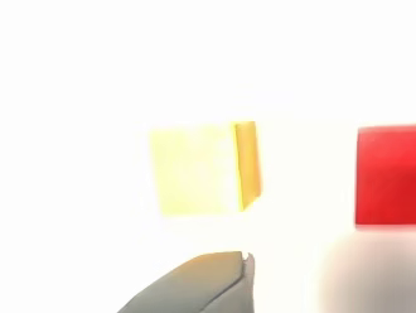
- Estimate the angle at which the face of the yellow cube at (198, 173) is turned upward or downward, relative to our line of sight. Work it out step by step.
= Normal (right, down, forward): x=-0.26, y=0.08, z=-0.96
Result: downward by 7°
